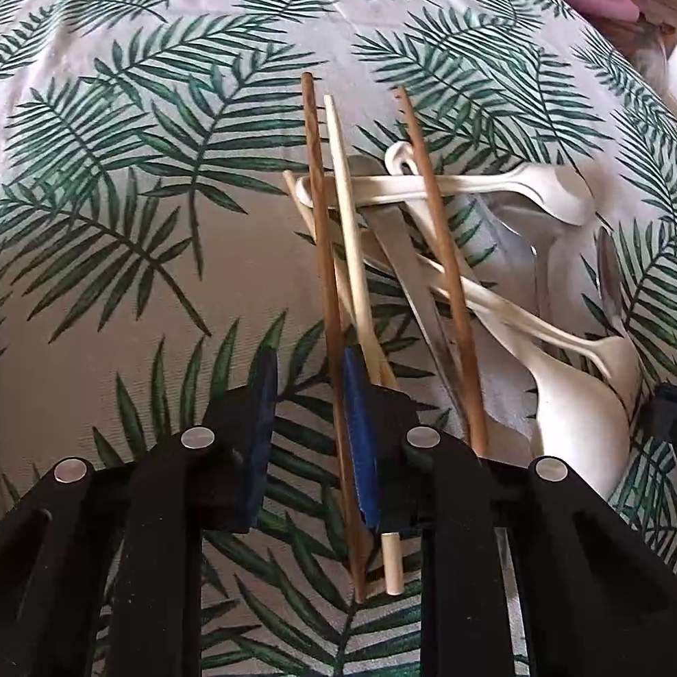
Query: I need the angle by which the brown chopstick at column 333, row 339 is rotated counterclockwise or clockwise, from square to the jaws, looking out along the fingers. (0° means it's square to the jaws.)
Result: 6° CCW
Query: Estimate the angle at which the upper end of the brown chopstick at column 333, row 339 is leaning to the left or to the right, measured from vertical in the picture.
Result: 6° left
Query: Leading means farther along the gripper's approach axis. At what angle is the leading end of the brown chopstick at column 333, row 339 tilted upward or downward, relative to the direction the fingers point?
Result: 48° up
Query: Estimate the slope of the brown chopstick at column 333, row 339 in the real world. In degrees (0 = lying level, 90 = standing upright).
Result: 2°
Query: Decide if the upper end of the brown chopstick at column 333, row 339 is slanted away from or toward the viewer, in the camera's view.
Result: away
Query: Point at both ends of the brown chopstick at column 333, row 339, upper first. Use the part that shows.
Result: column 304, row 72 and column 358, row 602
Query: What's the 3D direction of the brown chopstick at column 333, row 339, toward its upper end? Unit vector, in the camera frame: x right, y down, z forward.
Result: (-0.10, -0.96, 0.25)
